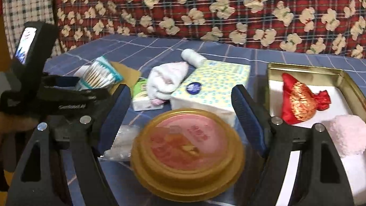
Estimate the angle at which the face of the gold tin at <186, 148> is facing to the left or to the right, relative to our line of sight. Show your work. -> Normal (right, down, forward): (-0.02, -0.77, -0.64)
Result: 1° to the left
